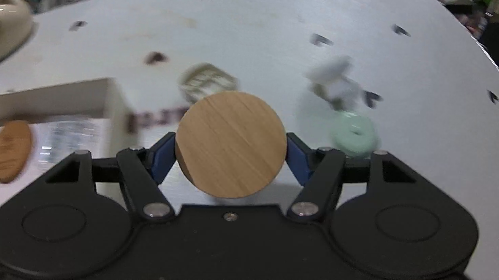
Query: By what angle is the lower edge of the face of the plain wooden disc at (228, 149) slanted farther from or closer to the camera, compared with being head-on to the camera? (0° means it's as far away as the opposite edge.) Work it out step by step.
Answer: Normal (right, down, forward): [0.04, -0.22, -0.98]
Result: 11° closer.
